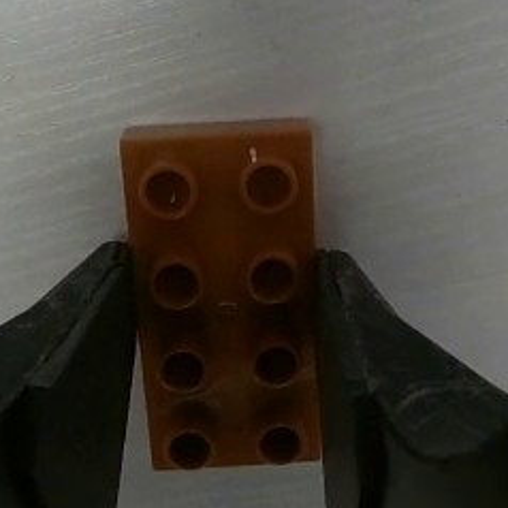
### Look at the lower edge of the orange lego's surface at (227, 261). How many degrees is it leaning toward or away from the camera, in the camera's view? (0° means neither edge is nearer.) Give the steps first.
Normal (right, down, forward): [0.02, 0.36, -0.93]
Result: away by 21°

